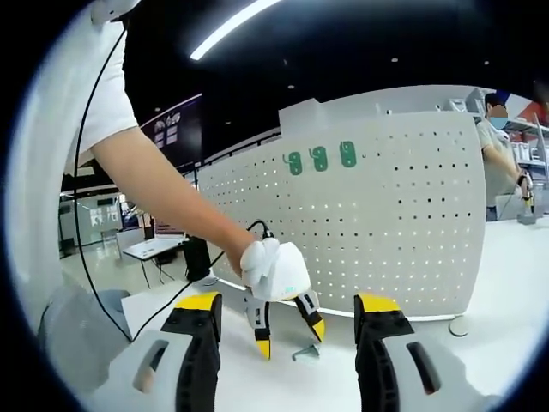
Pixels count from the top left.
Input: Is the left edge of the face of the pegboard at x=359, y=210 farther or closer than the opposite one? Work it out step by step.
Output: Normal (right, down, forward): x=-0.60, y=0.12, z=-0.79
Result: farther
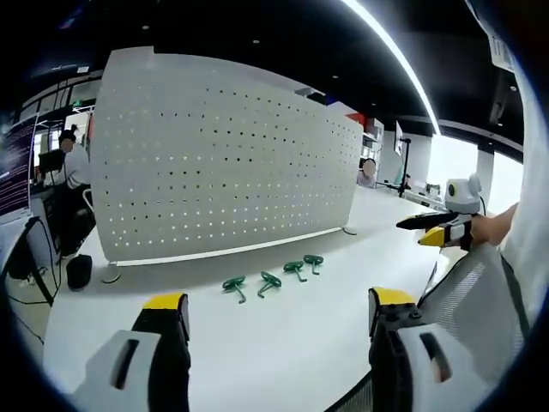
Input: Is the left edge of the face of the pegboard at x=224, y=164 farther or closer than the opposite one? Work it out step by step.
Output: Normal (right, down, forward): x=0.53, y=0.30, z=-0.79
Result: closer
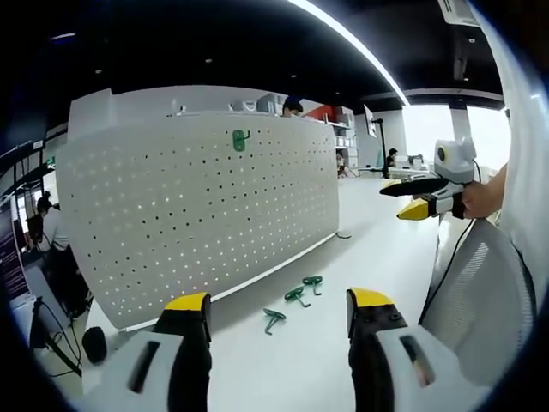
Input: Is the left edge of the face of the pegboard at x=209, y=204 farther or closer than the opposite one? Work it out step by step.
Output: Normal (right, down, forward): x=0.62, y=0.12, z=-0.77
Result: closer
